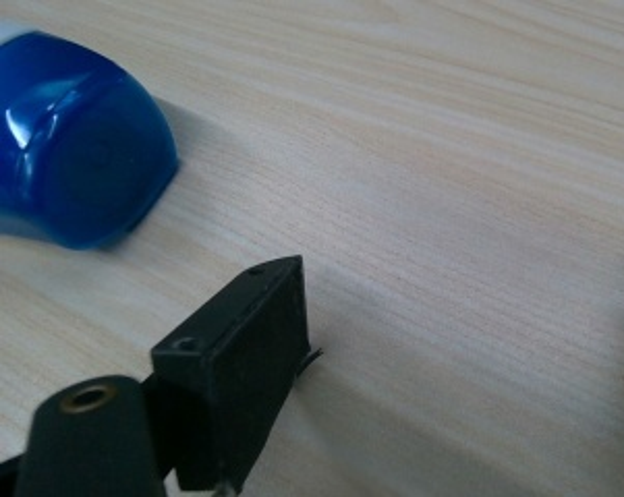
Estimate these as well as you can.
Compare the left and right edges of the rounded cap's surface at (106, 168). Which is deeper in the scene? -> right
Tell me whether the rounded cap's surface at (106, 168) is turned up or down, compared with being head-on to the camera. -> down
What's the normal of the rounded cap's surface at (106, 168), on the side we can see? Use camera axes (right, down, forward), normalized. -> (0.88, 0.23, -0.41)
